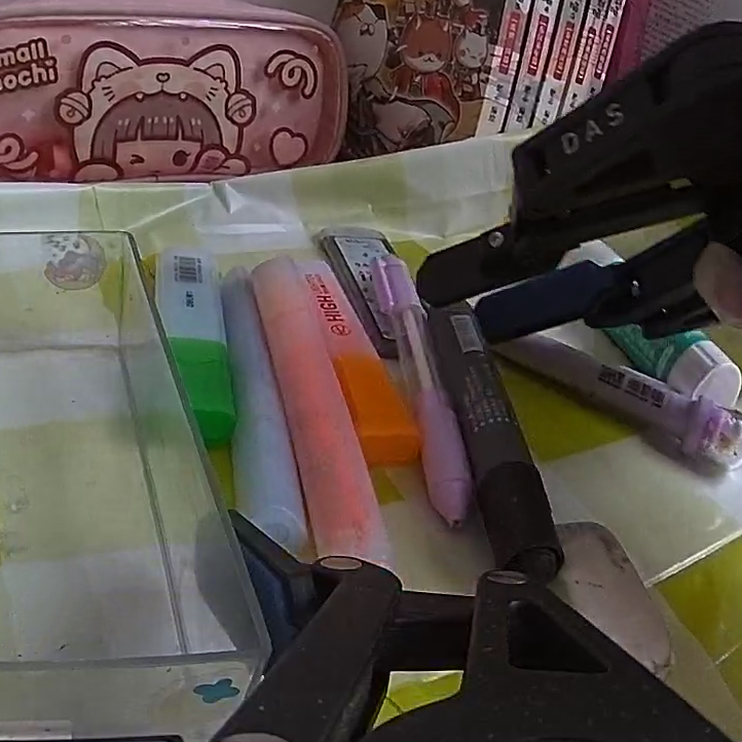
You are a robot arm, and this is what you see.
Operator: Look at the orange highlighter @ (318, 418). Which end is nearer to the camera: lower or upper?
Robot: Lower
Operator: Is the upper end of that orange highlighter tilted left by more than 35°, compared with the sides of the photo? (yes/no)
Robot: No
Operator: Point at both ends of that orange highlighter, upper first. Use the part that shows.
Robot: (269, 260) and (359, 578)
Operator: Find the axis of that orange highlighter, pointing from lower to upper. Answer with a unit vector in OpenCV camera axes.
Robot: x=-0.25, y=-0.61, z=0.75
